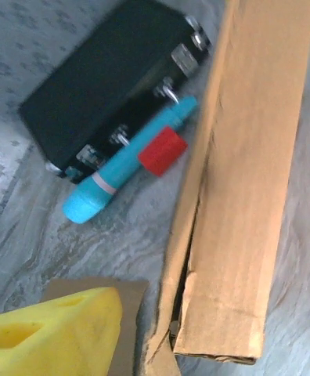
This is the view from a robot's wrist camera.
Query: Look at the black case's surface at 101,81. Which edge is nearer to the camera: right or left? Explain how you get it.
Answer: Normal (right, down, forward): x=-0.60, y=-0.38, z=-0.70
Result: right
